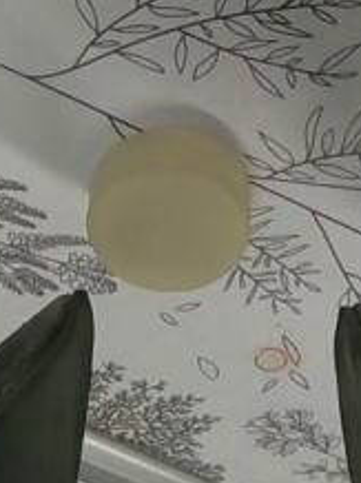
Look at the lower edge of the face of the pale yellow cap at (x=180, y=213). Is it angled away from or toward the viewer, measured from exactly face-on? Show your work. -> Normal (right, down, forward): [-0.07, 0.57, -0.82]
Result: away
